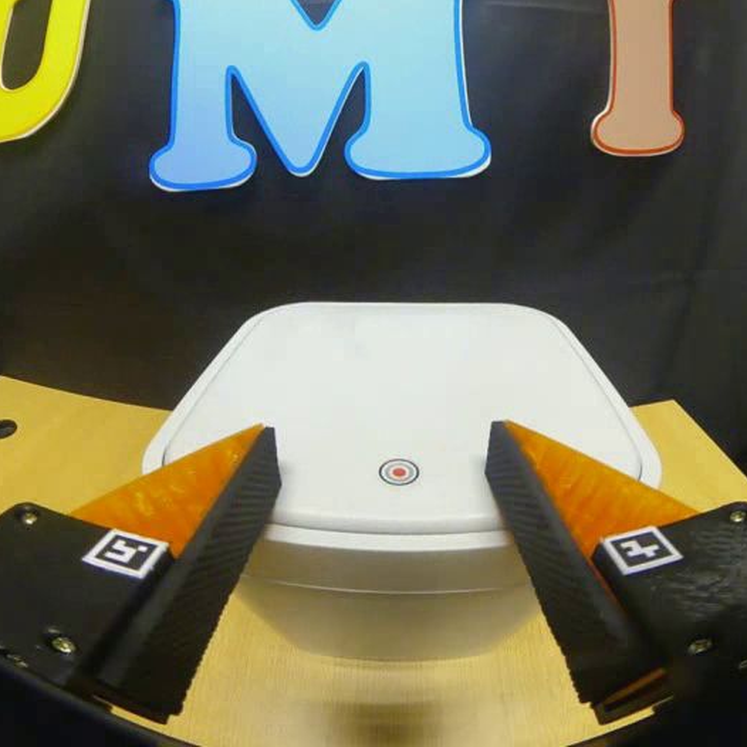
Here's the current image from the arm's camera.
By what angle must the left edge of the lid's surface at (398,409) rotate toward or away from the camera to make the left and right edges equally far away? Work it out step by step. Normal (right, down, forward): (-0.03, -0.81, -0.59)
Result: 0°
